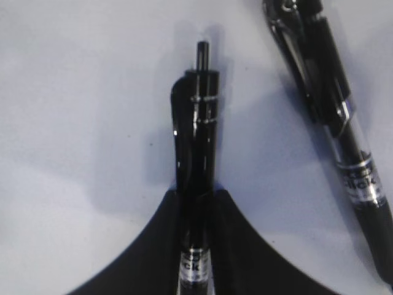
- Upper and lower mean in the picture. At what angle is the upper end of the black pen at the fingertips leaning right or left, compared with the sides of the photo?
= Right by 1°
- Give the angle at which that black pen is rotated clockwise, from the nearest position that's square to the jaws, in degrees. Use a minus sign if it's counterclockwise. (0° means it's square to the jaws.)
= 1
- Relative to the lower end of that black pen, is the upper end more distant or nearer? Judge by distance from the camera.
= Nearer
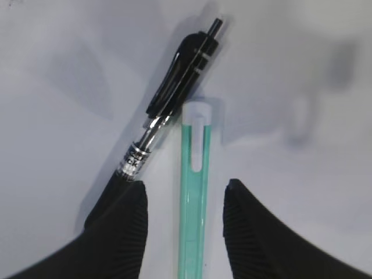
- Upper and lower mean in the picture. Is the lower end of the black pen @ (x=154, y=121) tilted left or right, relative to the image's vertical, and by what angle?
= Left by 31°
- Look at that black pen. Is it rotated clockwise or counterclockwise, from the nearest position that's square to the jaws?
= Clockwise
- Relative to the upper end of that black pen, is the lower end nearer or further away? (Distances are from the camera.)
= Further away
